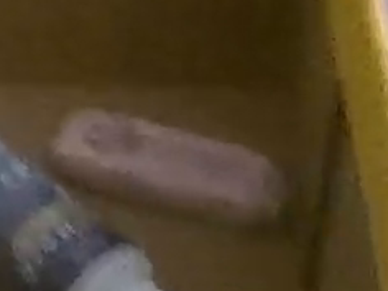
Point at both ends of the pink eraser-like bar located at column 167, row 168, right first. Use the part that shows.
column 288, row 199 and column 47, row 138

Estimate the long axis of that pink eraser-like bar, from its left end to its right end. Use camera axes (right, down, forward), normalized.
x=0.94, y=0.23, z=-0.26

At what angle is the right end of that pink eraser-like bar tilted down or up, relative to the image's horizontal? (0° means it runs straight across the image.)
14° down

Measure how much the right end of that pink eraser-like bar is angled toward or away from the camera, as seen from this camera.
16° toward

